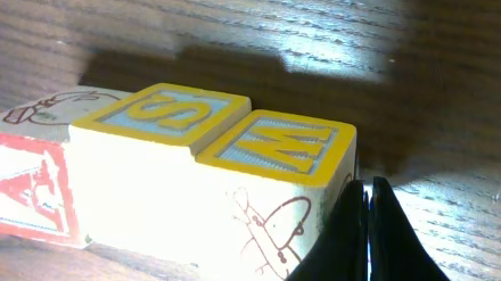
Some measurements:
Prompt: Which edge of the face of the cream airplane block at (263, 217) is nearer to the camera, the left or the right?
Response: right

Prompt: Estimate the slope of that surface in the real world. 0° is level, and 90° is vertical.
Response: 1 deg

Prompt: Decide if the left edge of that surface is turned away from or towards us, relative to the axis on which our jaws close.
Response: away

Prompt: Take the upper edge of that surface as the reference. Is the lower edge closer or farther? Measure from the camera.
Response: farther

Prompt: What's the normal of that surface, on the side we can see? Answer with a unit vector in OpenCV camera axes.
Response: (-0.44, 0.43, -0.79)

